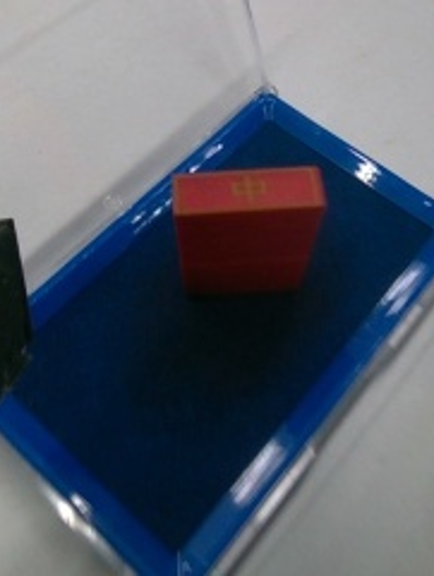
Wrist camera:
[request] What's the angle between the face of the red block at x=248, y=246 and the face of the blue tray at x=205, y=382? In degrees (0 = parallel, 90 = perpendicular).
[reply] 89 degrees.
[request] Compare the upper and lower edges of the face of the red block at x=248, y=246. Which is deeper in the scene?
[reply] The lower edge.
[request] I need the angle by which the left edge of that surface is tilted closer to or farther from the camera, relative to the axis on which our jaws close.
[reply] Closer to the camera by 4 degrees.
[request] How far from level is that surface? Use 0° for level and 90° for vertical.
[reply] 89 degrees.
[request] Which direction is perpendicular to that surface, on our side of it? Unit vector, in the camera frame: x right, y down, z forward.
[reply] [0.04, 0.89, -0.45]
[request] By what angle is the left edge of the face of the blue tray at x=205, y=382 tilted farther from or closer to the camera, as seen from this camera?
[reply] Farther from the camera by 2 degrees.
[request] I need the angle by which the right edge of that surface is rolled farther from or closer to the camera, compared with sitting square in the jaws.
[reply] Farther from the camera by 2 degrees.
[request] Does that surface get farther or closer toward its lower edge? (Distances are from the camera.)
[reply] Closer.
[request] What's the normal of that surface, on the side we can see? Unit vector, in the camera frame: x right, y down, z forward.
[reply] [-0.02, -0.43, -0.90]
